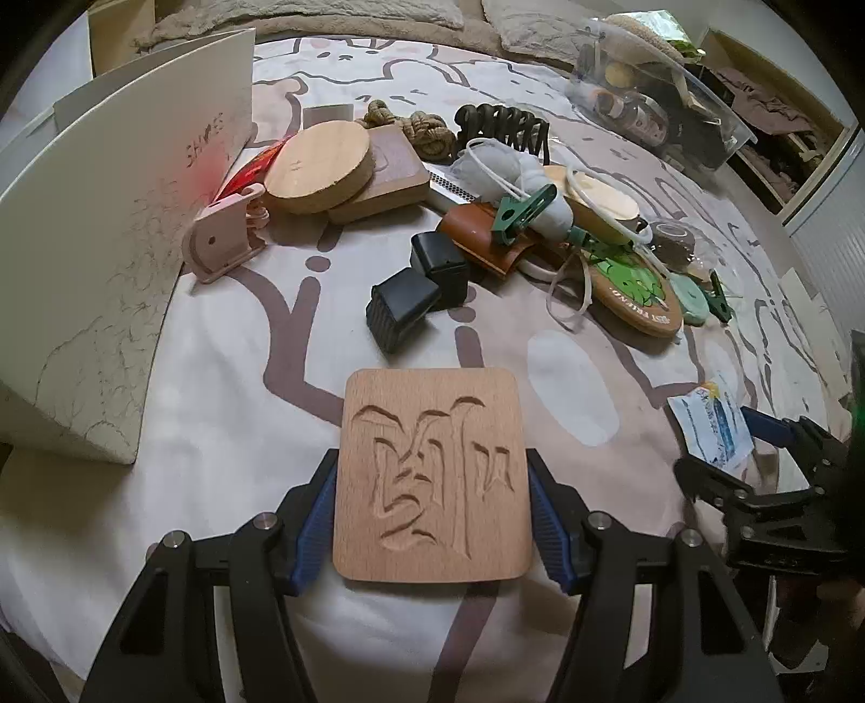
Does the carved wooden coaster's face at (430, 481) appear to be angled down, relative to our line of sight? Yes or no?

no

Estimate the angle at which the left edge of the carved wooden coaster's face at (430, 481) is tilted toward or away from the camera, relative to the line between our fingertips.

1 degree away

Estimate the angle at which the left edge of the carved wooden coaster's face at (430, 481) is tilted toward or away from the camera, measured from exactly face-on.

0 degrees

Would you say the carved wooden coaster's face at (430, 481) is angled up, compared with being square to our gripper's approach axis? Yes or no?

yes

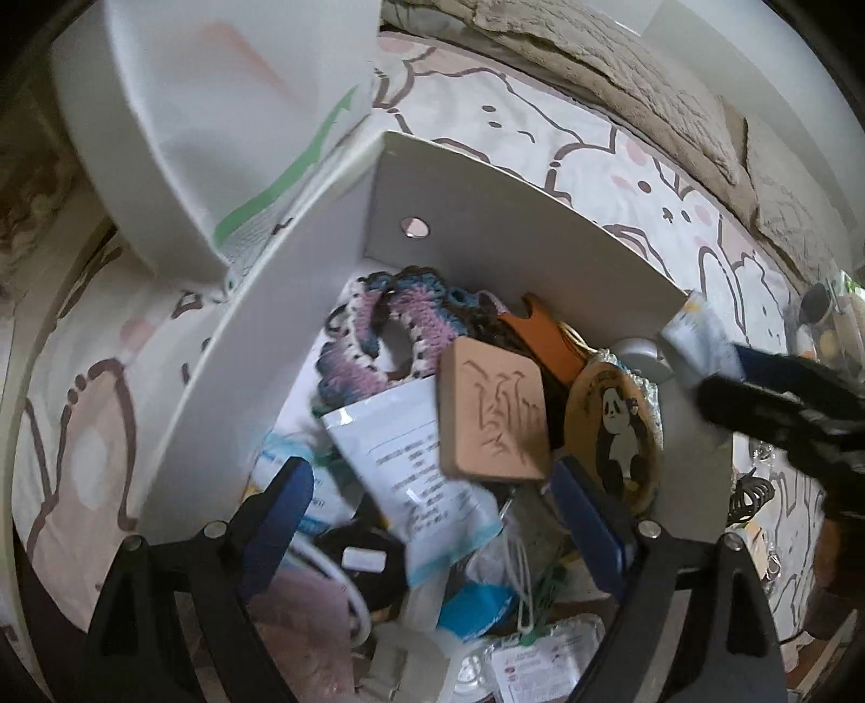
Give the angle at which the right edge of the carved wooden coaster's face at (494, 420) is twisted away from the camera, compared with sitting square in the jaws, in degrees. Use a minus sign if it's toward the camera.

24

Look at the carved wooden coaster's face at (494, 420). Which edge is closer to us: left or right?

left

